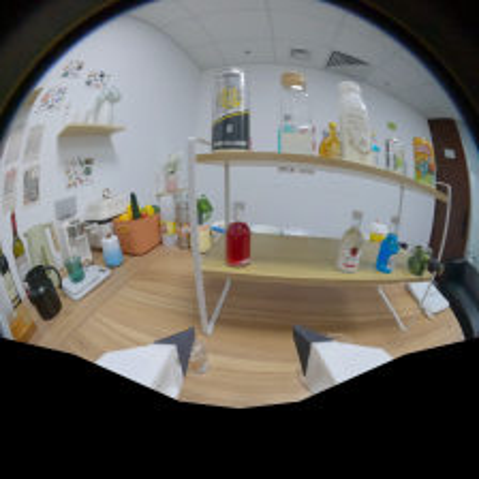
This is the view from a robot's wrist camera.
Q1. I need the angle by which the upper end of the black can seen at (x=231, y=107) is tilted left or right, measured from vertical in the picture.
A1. 0 degrees

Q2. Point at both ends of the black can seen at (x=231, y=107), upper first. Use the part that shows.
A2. (x=231, y=69) and (x=231, y=148)

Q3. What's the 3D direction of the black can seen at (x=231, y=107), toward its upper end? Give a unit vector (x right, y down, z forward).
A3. (-0.01, -0.93, -0.36)

